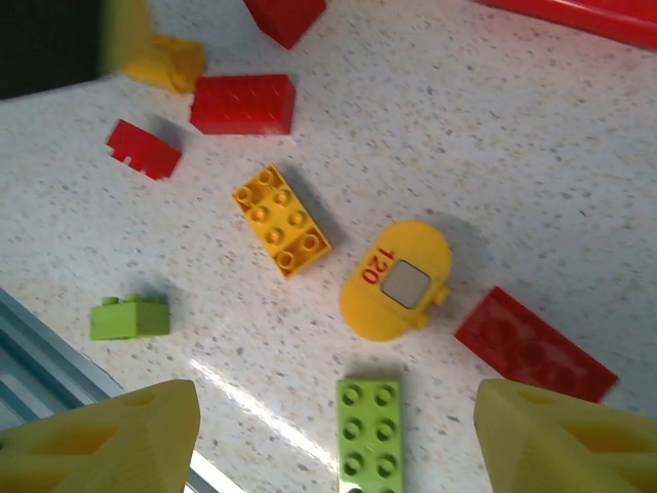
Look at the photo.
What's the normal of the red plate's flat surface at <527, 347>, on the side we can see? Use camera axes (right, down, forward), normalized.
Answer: [-0.31, -0.13, -0.94]
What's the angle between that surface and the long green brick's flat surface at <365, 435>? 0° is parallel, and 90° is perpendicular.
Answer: 7 degrees.
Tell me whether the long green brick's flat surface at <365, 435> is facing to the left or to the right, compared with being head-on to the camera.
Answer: Left.
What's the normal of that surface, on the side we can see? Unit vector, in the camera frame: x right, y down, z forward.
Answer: [-0.23, -0.22, -0.95]
